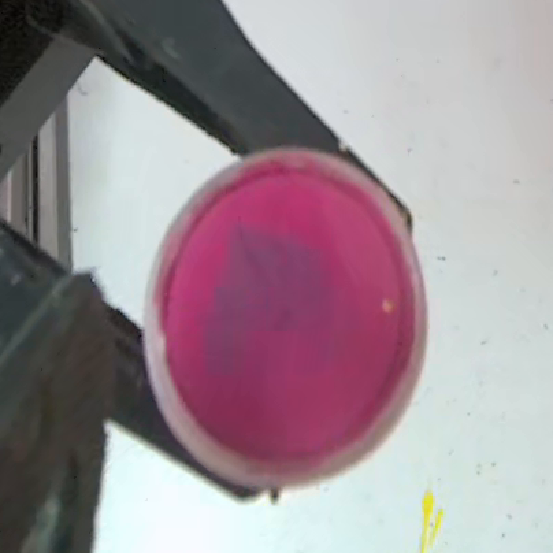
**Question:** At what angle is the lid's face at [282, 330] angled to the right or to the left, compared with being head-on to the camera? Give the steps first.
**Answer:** Normal (right, down, forward): x=-0.03, y=-0.01, z=-1.00
Result: left by 1°

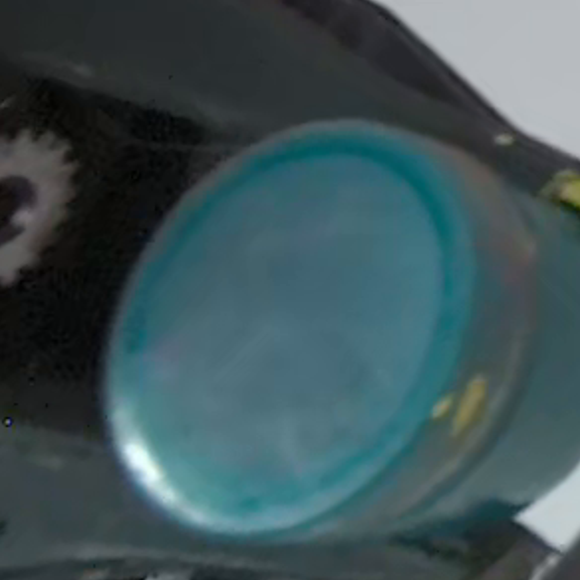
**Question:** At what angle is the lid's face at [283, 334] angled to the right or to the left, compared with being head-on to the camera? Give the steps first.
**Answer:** Normal (right, down, forward): x=-0.59, y=-0.17, z=-0.79
Result: left by 37°

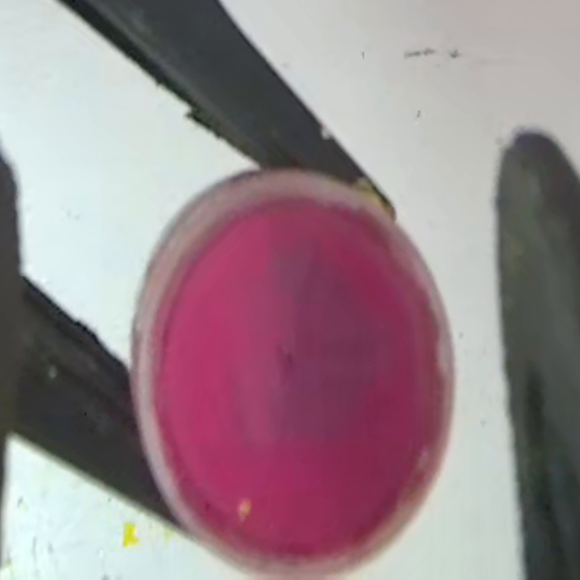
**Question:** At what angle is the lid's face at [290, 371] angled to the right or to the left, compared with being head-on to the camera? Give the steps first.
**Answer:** Normal (right, down, forward): x=0.14, y=0.20, z=-0.97
Result: right by 8°

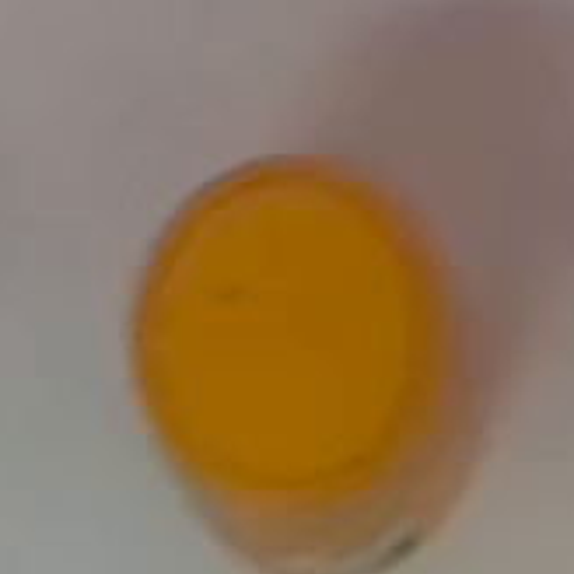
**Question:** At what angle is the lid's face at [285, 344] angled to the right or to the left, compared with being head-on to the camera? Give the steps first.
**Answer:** Normal (right, down, forward): x=-0.15, y=-0.21, z=-0.97
Result: left by 9°

